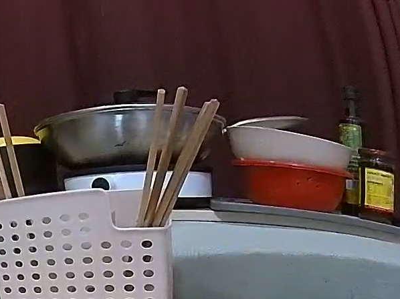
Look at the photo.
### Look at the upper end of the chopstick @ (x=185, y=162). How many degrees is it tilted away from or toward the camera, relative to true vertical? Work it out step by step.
Ends: upper (x=214, y=98); lower (x=155, y=227)
Axis, lower to upper (right, down, forward): x=0.40, y=-0.88, z=-0.26
Up: x=-0.03, y=-0.99, z=0.14
Result: Toward the camera by 26 degrees.

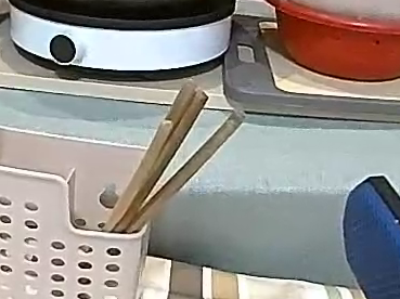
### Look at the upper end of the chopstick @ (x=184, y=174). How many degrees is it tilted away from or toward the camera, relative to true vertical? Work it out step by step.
Ends: upper (x=241, y=114); lower (x=125, y=232)
Axis, lower to upper (right, down, forward): x=0.54, y=-0.57, z=-0.62
Up: x=0.10, y=-0.91, z=-0.41
Result: Toward the camera by 22 degrees.

